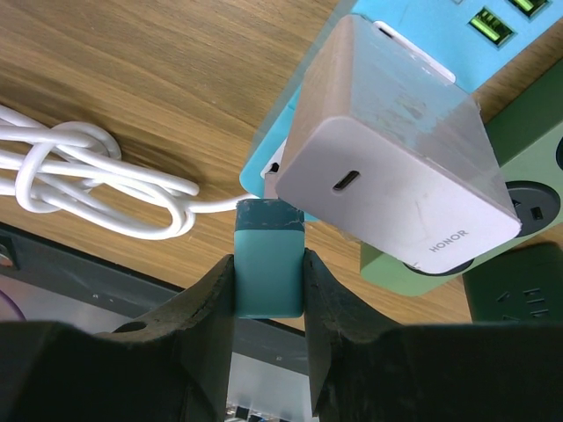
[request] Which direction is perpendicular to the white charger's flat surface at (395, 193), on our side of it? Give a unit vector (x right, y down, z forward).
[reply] x=-0.23, y=0.70, z=-0.67
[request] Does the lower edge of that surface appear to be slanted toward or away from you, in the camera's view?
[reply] away
